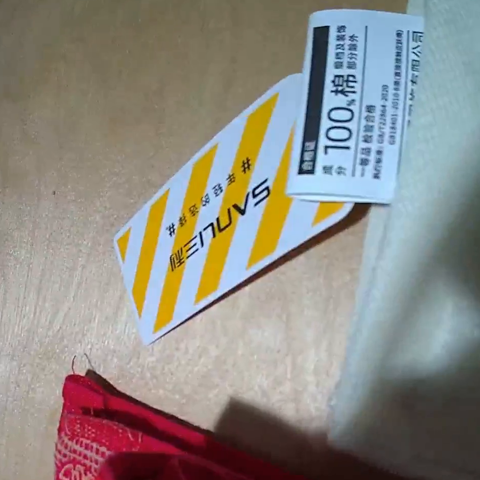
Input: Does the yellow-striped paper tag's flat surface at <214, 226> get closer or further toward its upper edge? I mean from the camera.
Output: Further.
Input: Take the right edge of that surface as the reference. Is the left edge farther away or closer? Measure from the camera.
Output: Farther away.
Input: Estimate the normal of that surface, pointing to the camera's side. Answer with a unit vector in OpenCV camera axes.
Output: [-0.64, -0.14, -0.75]
